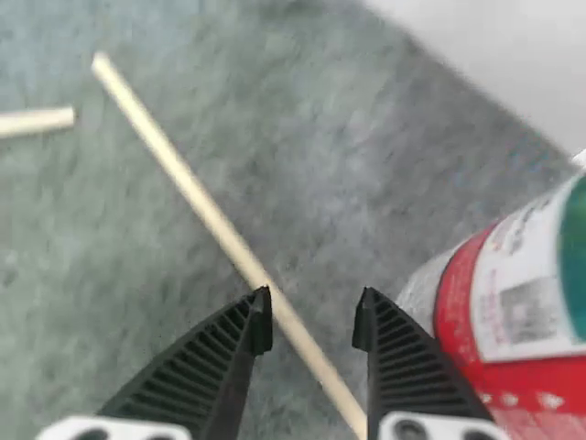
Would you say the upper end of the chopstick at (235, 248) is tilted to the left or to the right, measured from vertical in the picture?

left

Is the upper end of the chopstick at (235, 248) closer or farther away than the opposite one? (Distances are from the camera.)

farther away

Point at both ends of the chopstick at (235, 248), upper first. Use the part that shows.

(93, 55) and (371, 434)

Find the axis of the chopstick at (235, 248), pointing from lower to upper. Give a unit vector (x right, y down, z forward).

x=-0.60, y=-0.76, z=0.25

